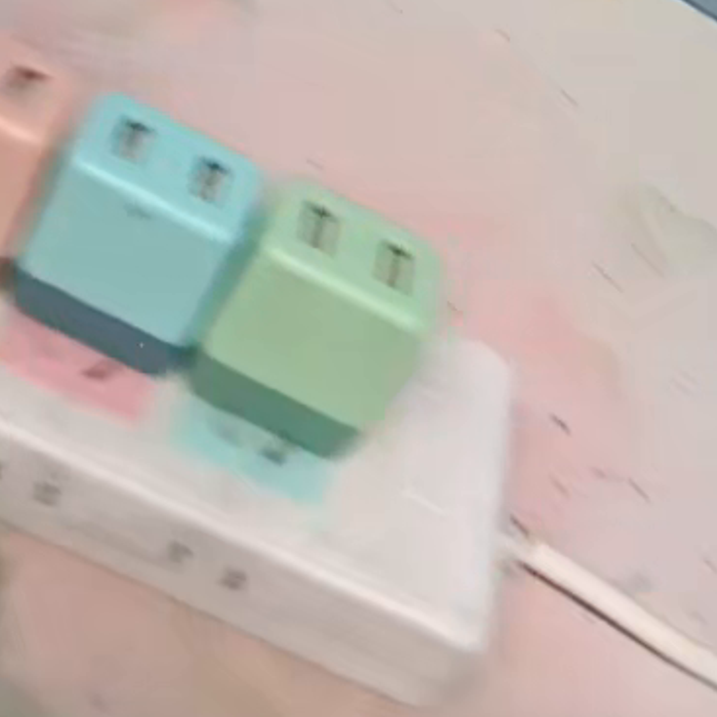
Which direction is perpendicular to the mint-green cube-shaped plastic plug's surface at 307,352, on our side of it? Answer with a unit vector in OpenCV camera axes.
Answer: x=-0.16, y=0.70, z=-0.70
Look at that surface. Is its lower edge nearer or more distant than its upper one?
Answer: more distant
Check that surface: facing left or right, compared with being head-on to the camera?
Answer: left
